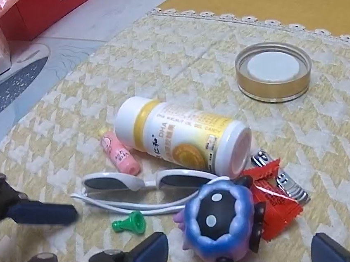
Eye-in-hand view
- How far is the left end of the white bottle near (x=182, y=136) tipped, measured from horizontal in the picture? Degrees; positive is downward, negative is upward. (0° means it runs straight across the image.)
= -16
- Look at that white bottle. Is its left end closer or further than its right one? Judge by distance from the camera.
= Further.
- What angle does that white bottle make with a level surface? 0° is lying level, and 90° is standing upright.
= 0 degrees.
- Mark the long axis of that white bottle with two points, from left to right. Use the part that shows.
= (x=115, y=117) and (x=249, y=155)
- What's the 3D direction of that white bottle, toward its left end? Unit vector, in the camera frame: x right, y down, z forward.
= [-0.83, -0.23, 0.51]
